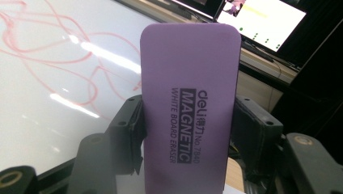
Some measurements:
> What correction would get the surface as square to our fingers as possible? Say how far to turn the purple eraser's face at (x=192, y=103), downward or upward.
turn it down by 5°
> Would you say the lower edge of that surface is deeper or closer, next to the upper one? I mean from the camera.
deeper
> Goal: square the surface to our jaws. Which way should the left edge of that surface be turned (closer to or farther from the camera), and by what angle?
turn it closer to the camera by 4°
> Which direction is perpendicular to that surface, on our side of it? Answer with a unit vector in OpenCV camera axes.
(-0.07, 0.23, -0.97)
